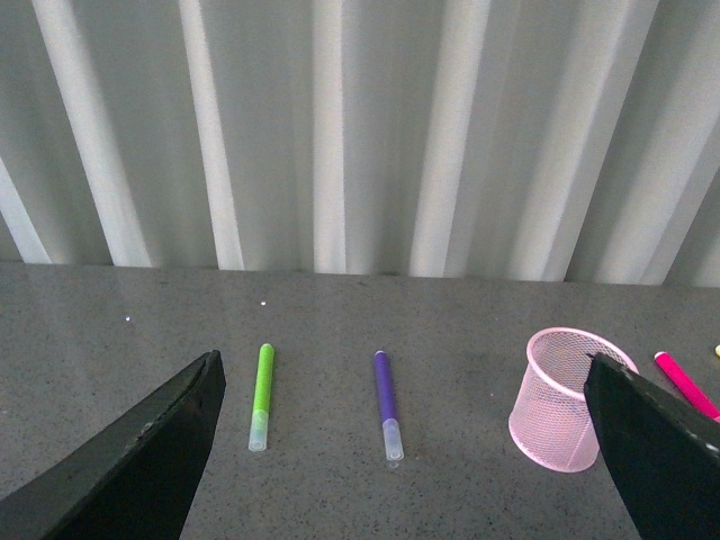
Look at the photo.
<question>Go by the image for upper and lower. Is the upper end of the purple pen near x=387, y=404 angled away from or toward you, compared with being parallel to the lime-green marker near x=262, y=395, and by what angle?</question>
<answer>away by 3 degrees</answer>
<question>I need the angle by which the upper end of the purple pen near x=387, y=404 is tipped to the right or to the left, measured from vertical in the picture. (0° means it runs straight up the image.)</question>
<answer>left by 8 degrees</answer>
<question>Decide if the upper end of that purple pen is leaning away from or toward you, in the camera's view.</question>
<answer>away</answer>
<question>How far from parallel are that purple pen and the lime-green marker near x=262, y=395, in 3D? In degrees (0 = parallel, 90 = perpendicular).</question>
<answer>4 degrees</answer>
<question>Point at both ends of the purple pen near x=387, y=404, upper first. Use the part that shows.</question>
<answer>x=379, y=351 and x=395, y=460</answer>
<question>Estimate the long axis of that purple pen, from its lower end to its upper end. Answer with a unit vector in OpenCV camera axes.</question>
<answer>[-0.06, -0.50, 0.86]</answer>
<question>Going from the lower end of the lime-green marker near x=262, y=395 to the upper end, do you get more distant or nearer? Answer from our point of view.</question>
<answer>more distant</answer>
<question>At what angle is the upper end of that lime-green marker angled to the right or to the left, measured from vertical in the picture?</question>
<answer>right by 5 degrees</answer>
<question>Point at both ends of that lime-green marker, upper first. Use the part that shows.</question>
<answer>x=267, y=343 and x=257, y=450</answer>
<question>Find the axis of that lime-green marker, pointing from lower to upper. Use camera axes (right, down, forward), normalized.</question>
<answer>[-0.11, -0.54, 0.84]</answer>
